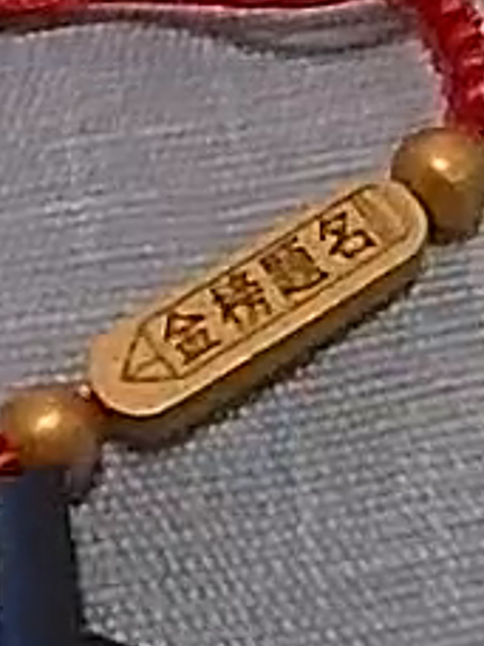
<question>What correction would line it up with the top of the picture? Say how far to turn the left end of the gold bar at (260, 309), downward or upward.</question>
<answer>turn it 33° up</answer>
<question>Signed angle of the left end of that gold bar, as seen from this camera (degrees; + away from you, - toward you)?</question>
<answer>-20</answer>
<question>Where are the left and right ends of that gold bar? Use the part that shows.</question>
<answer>(100, 411) and (419, 205)</answer>
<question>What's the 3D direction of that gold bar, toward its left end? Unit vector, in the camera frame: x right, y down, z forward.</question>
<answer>x=-0.79, y=0.51, z=-0.33</answer>
